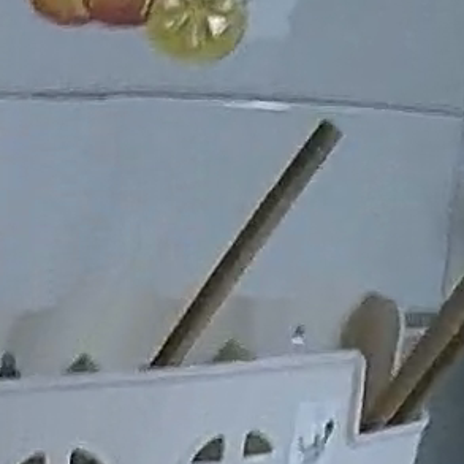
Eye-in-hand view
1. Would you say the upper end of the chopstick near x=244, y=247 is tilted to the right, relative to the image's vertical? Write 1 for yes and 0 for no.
1
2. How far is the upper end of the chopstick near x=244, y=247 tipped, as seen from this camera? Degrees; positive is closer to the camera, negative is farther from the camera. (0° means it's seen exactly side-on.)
5
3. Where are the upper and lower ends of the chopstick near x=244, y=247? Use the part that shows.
x=334, y=124 and x=157, y=372
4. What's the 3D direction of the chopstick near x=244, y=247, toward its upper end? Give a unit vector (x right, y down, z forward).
[0.57, -0.82, -0.08]
